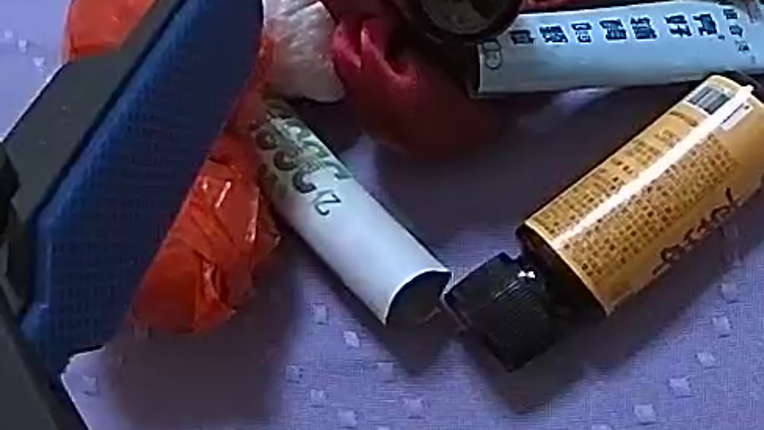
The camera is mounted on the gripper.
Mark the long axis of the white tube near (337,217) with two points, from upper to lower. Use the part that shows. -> (254,111) and (427,318)
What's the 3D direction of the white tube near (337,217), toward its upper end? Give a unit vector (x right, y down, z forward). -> x=-0.54, y=-0.64, z=0.55
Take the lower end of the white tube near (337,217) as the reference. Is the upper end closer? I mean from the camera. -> no
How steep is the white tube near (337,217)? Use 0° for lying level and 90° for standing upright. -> 8°
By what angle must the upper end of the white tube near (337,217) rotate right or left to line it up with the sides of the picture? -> turn it 40° right
